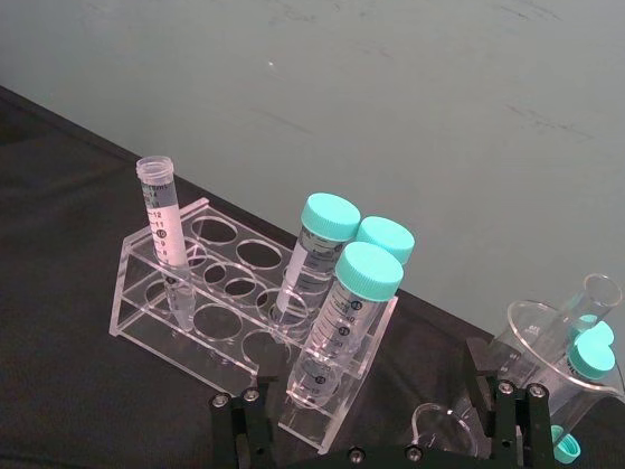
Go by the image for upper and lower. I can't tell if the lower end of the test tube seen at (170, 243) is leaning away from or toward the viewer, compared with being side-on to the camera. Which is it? Away.
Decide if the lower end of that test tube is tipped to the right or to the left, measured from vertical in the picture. Right.
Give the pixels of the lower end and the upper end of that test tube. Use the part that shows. (188, 330) and (152, 156)
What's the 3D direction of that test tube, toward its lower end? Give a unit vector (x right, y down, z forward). [0.03, 0.85, 0.53]
